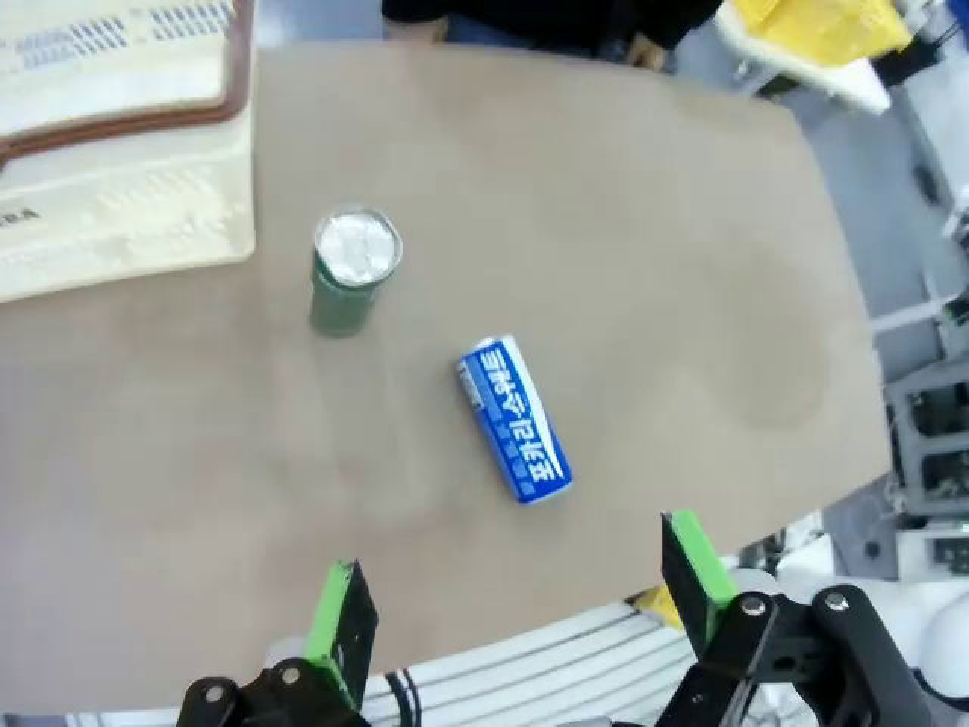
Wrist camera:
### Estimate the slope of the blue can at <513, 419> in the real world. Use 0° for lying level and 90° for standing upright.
2 degrees

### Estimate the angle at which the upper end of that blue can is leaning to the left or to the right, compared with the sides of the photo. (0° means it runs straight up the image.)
22 degrees to the left

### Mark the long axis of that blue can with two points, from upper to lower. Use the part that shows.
<481, 341> and <545, 497>

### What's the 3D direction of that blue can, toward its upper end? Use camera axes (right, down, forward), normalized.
x=-0.38, y=-0.92, z=0.04

